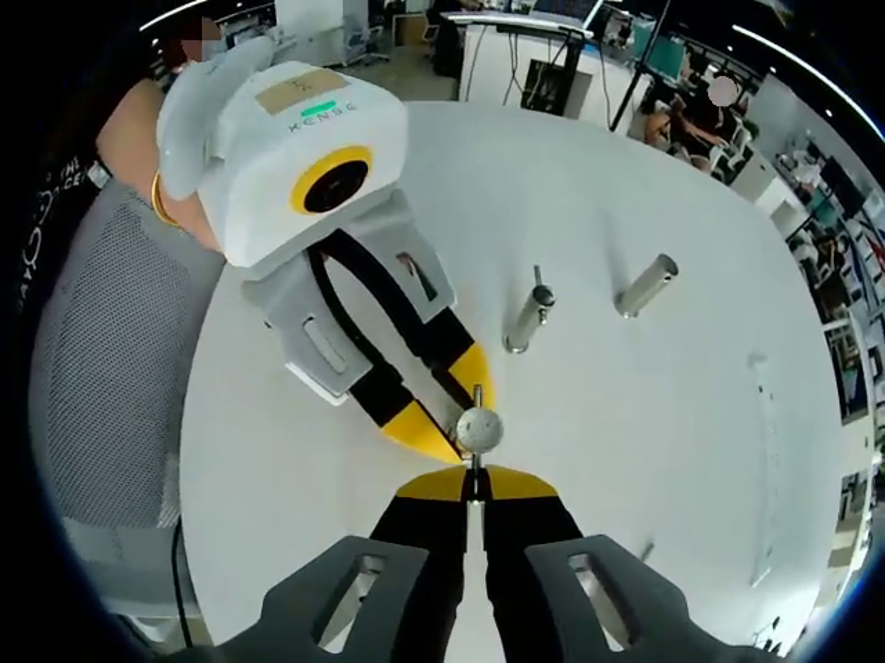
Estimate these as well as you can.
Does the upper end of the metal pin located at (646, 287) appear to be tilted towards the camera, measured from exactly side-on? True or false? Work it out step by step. Ends: upper (672, 259); lower (620, 314)
Axis, lower to upper (right, down, forward): x=0.03, y=-0.45, z=-0.89
Result: True
